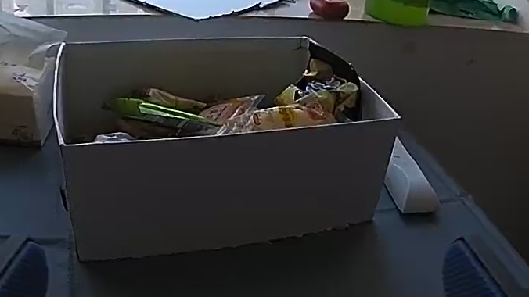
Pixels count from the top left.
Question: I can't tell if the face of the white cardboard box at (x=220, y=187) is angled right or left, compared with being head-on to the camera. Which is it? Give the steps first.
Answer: Normal (right, down, forward): (0.32, 0.55, -0.77)
Result: right

